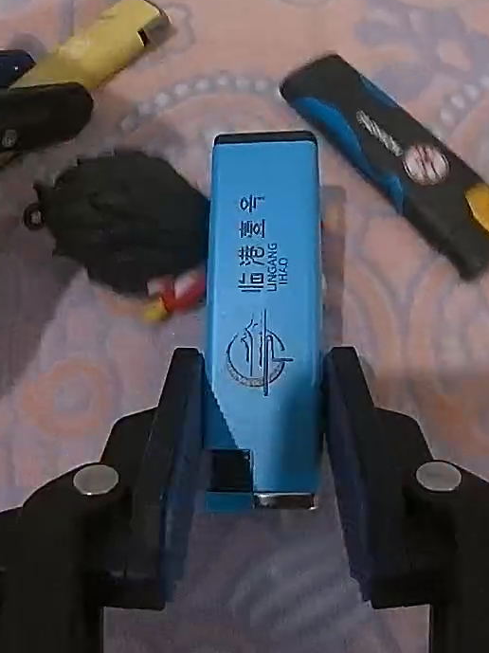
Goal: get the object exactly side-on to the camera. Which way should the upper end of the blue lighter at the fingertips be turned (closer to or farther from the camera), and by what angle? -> Turn it closer to the camera by 13 degrees
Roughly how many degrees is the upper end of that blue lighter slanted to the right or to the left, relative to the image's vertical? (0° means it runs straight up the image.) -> Left by 1 degree
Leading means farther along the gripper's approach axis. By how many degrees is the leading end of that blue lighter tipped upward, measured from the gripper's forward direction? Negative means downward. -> 53
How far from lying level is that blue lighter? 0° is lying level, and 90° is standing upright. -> 11 degrees
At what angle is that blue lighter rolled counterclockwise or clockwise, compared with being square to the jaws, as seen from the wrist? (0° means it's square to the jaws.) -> CCW by 1 degree
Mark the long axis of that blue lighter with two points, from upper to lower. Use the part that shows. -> (260, 132) and (266, 512)
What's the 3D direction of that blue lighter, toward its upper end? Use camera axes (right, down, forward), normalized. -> [-0.01, -0.98, 0.20]
